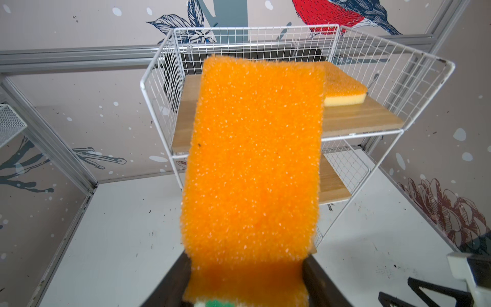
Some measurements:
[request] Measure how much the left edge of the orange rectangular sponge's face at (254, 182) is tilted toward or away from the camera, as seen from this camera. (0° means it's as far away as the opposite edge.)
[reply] toward by 3°
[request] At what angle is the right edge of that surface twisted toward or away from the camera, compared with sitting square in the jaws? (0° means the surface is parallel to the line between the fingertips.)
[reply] 0°
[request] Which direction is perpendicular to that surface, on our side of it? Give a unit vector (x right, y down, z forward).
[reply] (0.01, -0.13, -0.99)
